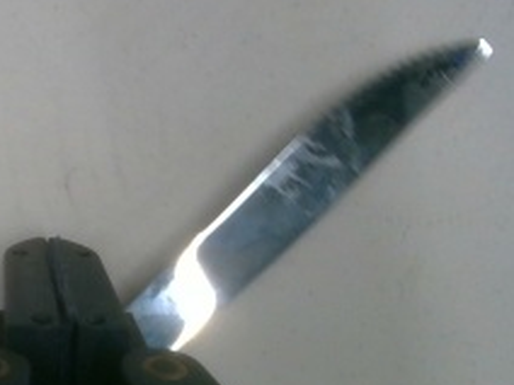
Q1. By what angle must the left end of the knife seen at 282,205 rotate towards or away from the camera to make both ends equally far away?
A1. Turn it 25 degrees away from the camera

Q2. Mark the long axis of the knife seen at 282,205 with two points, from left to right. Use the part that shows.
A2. 144,338 and 464,28

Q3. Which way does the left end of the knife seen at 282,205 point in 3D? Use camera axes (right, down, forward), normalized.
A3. [-0.63, 0.68, -0.38]

